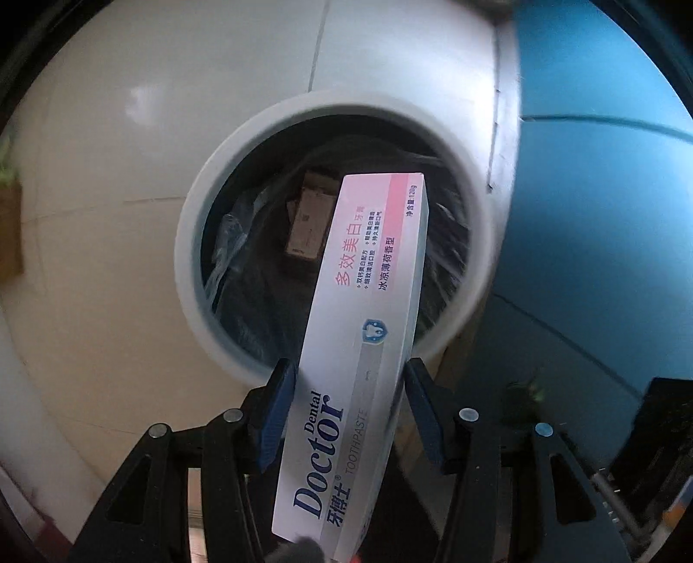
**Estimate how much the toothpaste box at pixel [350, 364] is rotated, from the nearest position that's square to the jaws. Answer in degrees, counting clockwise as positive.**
13

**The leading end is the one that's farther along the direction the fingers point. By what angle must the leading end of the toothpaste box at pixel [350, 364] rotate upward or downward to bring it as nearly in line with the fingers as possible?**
Turn it 59 degrees down.

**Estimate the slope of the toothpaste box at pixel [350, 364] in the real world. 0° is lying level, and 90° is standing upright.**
33 degrees.

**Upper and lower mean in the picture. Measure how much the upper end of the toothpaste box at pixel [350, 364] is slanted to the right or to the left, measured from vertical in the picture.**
12 degrees right.

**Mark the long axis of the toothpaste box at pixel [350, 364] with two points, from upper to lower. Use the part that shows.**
[387, 166] and [307, 555]

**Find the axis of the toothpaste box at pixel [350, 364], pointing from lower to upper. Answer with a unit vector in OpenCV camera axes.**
[0.20, -0.93, 0.32]

